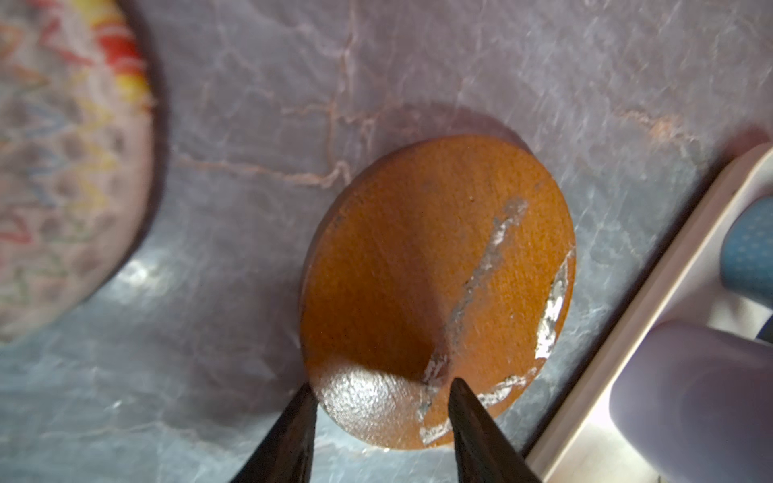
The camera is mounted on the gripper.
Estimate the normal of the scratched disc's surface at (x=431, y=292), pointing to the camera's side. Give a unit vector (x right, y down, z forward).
(0.25, 0.21, -0.94)

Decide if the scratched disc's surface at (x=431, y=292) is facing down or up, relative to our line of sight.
Down

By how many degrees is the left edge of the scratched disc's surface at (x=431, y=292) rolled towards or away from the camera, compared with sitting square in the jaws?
Towards the camera by 14 degrees

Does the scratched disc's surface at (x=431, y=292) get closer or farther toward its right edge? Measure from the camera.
Farther

